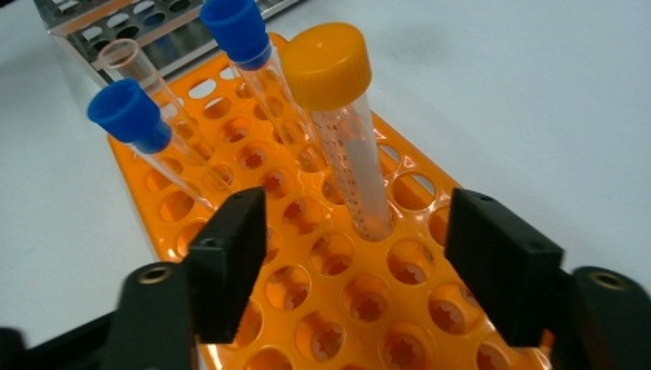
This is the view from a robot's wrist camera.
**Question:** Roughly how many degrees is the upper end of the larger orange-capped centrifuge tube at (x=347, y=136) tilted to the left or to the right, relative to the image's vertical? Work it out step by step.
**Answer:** Ends: upper (x=315, y=26); lower (x=377, y=240)
Result: 16 deg left

